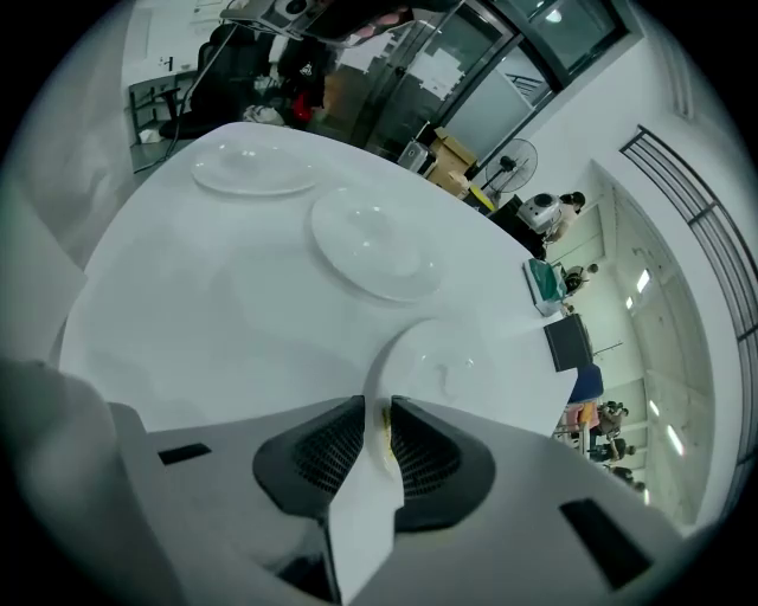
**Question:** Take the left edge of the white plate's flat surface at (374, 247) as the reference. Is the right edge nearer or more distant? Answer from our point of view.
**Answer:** more distant

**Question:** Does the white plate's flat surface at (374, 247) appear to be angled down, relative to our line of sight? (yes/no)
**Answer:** no

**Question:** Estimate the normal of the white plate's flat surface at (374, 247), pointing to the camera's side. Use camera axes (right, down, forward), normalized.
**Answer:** x=0.45, y=-0.41, z=-0.79

